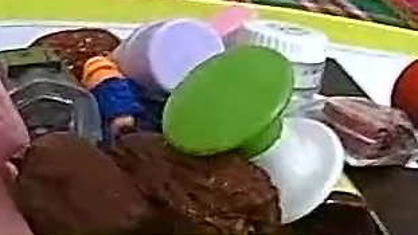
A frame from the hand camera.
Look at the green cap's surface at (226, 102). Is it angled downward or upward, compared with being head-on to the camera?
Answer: upward
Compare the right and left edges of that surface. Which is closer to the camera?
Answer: the right edge
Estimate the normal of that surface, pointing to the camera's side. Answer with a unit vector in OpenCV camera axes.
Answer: (-0.43, -0.62, -0.65)
